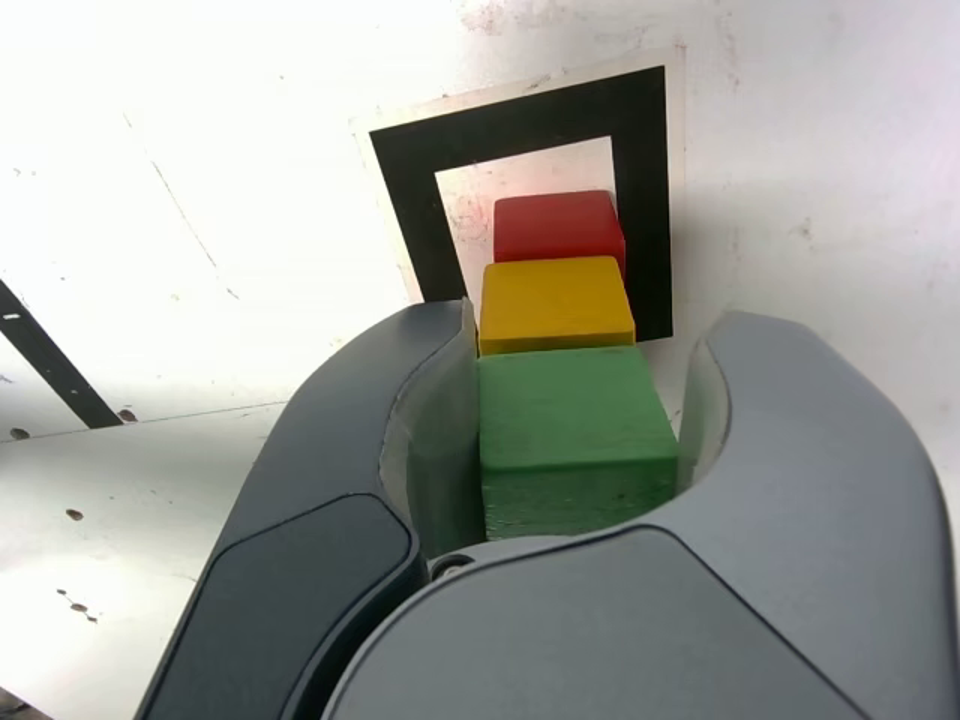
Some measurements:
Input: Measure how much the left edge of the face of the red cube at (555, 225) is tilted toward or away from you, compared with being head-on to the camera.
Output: away by 4 deg
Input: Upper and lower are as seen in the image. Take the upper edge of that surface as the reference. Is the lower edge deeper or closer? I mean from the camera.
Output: closer
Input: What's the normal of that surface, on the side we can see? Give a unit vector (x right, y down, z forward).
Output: x=-0.10, y=-0.77, z=-0.63
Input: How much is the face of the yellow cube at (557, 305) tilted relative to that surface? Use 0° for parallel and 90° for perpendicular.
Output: 2 deg
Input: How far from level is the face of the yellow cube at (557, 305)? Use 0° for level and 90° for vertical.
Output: 89 deg
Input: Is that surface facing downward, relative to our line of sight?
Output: no
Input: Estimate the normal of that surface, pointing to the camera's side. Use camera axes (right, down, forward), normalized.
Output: x=-0.09, y=-0.79, z=-0.60
